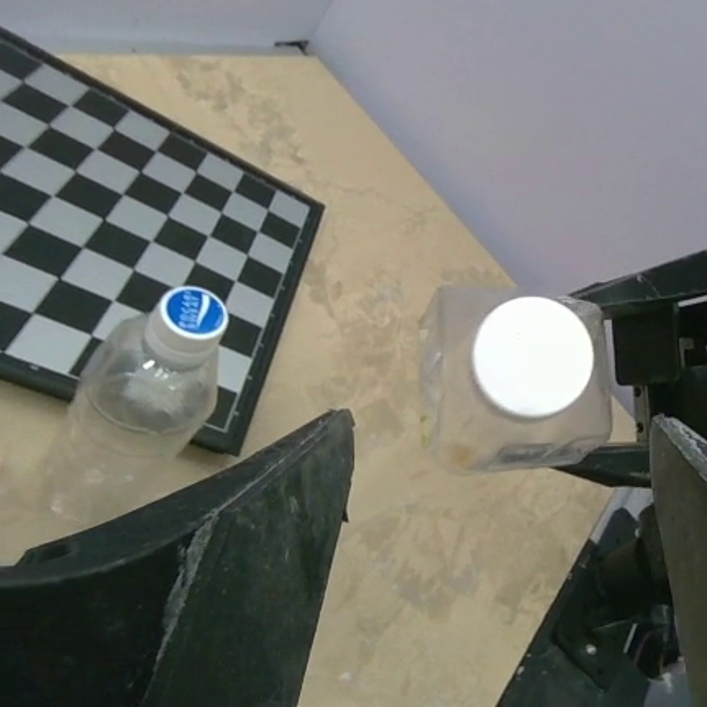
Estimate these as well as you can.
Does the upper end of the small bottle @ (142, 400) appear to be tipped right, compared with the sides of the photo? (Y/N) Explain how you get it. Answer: Ends: upper (206, 291); lower (69, 524)
Result: Y
